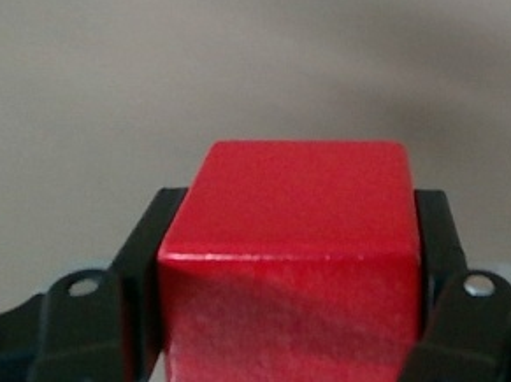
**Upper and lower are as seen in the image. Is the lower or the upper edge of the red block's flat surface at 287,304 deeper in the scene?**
lower

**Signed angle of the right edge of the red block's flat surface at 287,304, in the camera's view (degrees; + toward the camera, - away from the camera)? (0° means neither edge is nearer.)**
5

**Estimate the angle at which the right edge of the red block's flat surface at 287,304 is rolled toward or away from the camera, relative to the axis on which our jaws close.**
0 degrees

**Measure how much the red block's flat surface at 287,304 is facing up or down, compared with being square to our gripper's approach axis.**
6 degrees down

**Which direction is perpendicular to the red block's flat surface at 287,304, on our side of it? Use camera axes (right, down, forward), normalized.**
[-0.12, 0.48, -0.87]

